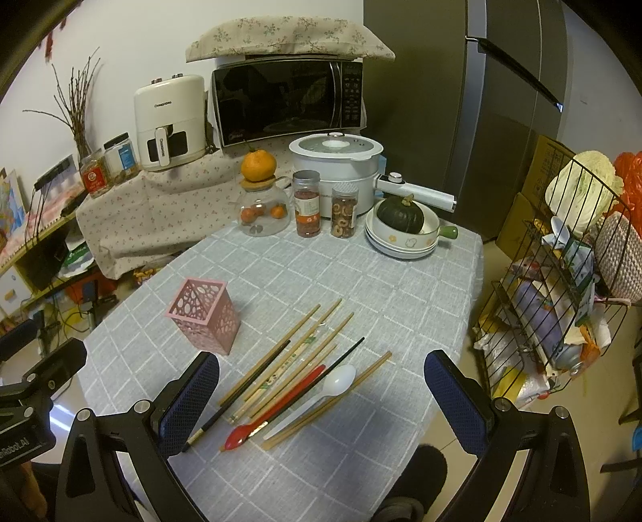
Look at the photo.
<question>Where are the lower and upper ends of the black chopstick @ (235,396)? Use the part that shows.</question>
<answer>(181,451) and (289,339)</answer>
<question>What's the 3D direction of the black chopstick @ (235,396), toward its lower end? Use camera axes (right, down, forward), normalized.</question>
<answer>[-0.59, 0.54, -0.60]</answer>
